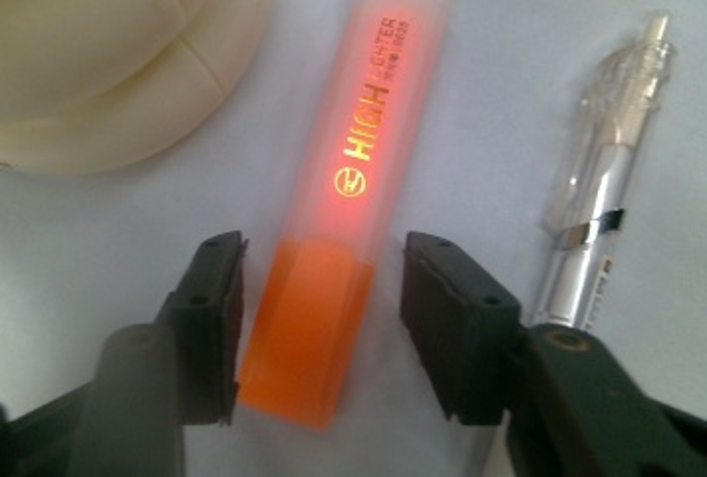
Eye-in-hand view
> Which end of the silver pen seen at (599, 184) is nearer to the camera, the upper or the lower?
The lower end
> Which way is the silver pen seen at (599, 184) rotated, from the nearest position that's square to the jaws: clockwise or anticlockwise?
Clockwise
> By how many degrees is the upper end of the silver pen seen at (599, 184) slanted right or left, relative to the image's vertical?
Right by 15 deg
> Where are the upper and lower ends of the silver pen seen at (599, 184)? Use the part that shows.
(643, 14) and (561, 330)
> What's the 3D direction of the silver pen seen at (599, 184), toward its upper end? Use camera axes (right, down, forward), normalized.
(0.30, -0.94, 0.15)
